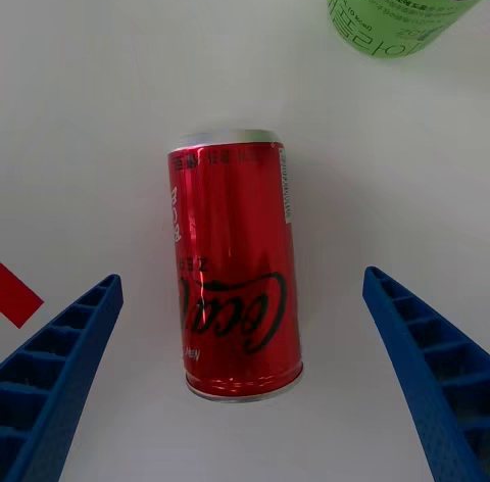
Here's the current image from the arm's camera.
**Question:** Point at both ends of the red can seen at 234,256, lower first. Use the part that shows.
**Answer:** 248,399 and 223,130

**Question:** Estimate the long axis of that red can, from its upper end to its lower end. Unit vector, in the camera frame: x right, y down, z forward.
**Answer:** (0.10, 0.99, 0.11)

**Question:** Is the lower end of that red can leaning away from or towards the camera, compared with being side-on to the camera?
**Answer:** away

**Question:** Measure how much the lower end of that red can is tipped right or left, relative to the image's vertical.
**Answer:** right by 5°

